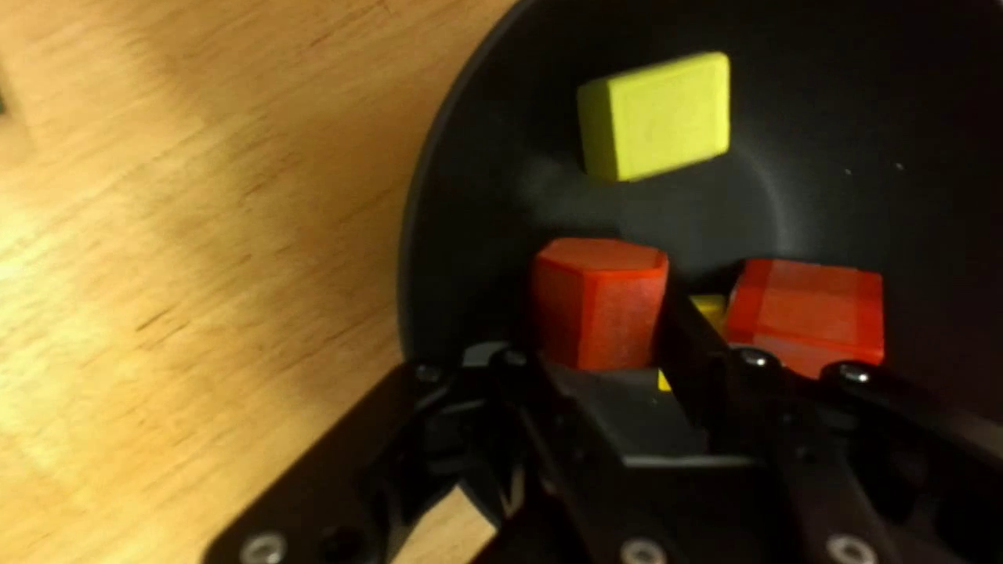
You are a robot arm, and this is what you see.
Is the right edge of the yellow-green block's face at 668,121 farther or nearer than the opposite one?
Farther

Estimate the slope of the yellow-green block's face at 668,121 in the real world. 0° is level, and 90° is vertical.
15°

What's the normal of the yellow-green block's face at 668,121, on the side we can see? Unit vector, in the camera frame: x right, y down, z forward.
(0.13, 0.36, -0.92)

